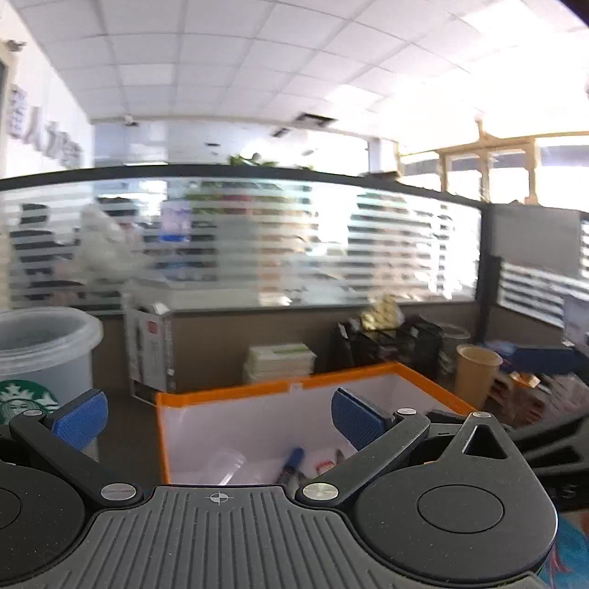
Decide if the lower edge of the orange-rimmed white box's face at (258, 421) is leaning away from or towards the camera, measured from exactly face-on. away from the camera
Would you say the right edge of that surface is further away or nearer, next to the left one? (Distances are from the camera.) further away
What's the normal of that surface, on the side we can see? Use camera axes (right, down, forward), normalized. [0.42, 0.22, -0.88]
